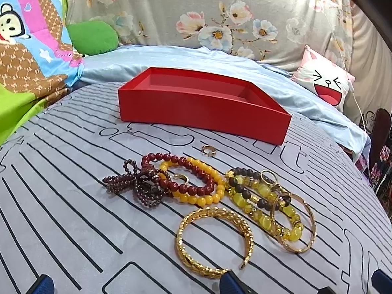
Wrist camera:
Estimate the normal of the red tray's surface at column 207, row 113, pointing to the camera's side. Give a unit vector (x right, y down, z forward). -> x=0.03, y=0.52, z=-0.85
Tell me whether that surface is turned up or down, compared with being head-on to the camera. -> down
